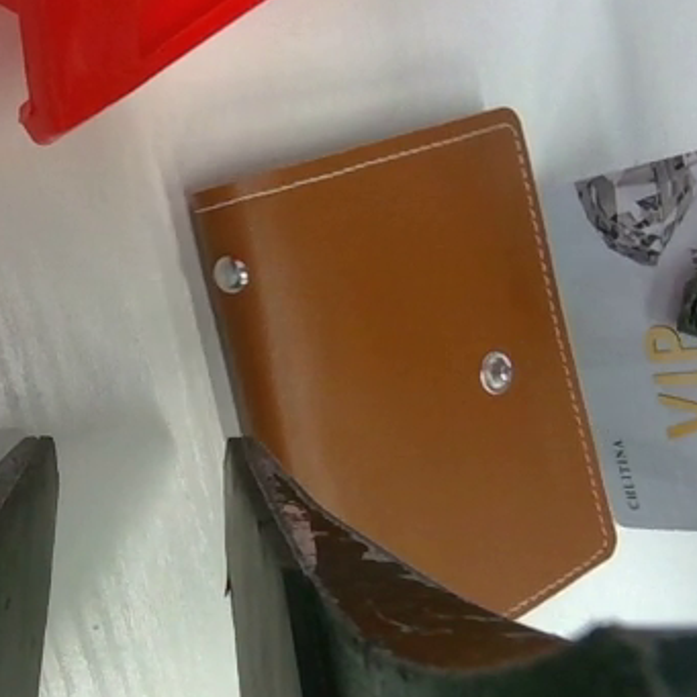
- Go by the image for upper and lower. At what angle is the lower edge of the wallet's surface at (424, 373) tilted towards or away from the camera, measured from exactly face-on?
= 2° away.
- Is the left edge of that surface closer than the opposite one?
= Yes.
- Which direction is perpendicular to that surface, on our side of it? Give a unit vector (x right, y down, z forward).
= [0.60, 0.00, -0.80]
